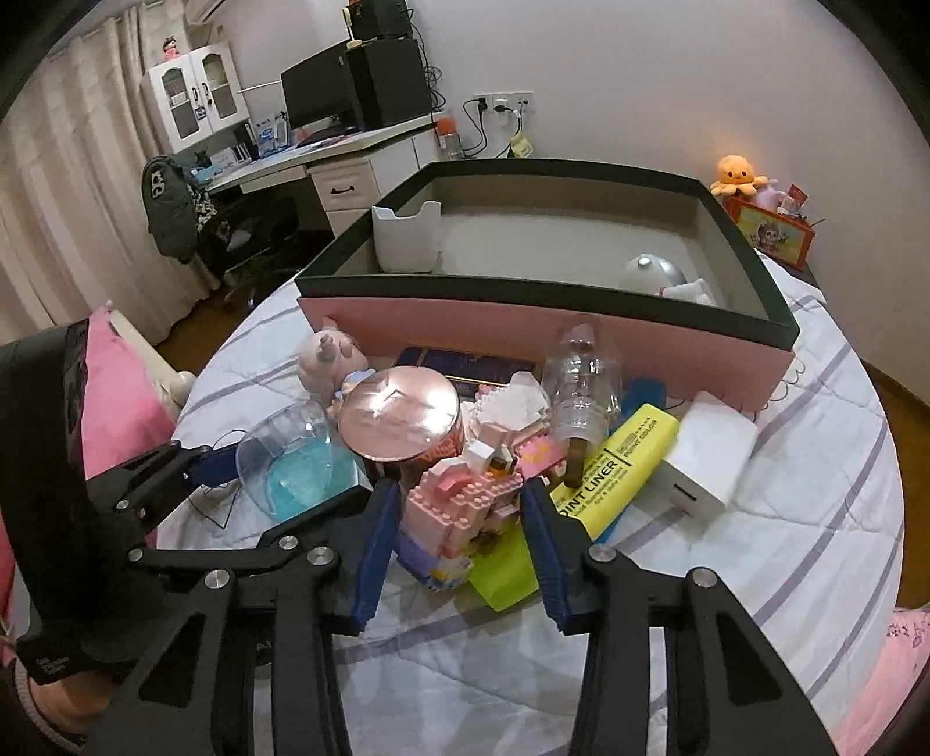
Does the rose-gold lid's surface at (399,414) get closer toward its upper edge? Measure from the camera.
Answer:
no
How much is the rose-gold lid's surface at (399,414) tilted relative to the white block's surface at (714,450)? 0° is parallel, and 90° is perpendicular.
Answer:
3 degrees
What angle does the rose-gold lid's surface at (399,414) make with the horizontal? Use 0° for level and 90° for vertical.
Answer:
3 degrees
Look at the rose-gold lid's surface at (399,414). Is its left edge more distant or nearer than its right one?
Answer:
more distant
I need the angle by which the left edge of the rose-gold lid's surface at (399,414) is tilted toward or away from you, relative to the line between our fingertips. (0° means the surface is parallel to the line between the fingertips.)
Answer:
away by 6 degrees
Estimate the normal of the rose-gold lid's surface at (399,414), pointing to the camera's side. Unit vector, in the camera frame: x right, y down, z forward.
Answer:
[-0.08, -0.67, -0.73]
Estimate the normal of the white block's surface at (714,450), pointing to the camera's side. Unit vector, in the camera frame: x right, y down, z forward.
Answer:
[-0.13, -0.66, -0.74]
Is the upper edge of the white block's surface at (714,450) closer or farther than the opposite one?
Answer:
farther
